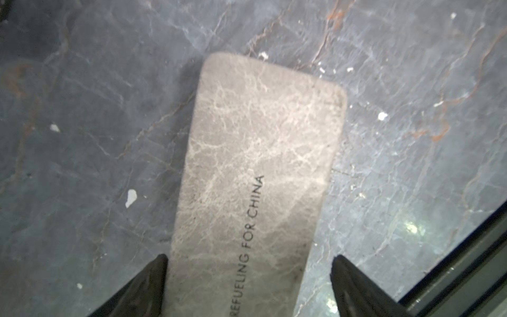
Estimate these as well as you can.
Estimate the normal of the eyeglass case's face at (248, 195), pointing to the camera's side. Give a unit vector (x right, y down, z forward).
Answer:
[0.10, 0.08, -0.99]
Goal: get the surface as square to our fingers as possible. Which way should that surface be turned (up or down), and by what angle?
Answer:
turn it 21° down
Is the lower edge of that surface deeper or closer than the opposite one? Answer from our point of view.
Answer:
deeper
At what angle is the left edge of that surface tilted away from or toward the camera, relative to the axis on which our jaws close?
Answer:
5° toward
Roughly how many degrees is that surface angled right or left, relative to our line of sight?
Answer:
4° right
